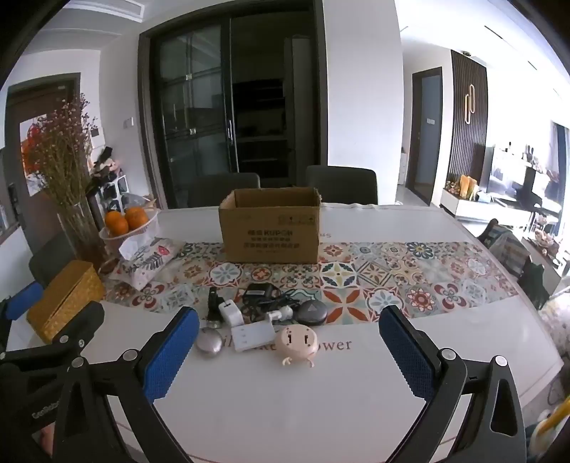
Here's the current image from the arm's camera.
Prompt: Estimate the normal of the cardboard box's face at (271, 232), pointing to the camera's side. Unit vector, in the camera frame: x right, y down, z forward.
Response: (-0.03, 0.49, -0.87)

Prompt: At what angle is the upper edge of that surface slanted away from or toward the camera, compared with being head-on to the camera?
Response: toward the camera by 30°

